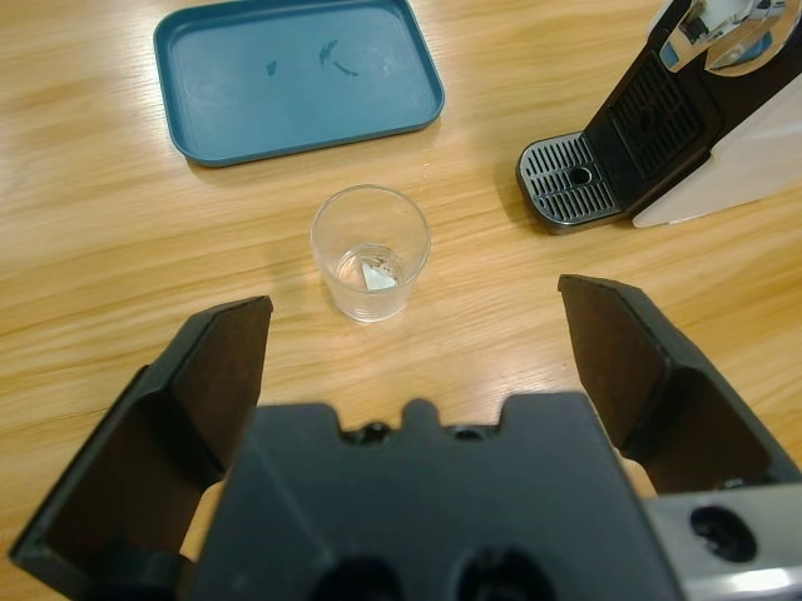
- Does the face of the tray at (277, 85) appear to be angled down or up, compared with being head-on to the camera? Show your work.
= Normal (right, down, forward): x=0.10, y=-0.29, z=-0.95
Result: Up
